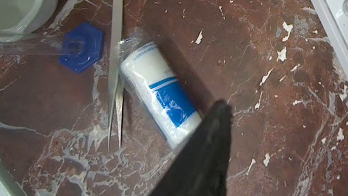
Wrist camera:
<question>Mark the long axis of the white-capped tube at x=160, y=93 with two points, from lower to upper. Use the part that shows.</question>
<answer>x=188, y=137 and x=133, y=51</answer>
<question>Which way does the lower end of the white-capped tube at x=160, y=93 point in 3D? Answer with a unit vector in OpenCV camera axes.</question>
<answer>x=0.60, y=0.79, z=-0.16</answer>
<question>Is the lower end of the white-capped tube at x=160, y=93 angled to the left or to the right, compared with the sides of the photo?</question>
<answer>To the right</answer>
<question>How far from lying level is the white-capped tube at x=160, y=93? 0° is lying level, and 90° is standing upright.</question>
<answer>0°</answer>
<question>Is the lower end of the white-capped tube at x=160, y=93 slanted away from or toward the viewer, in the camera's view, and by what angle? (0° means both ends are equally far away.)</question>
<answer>Toward the viewer by 11°</answer>
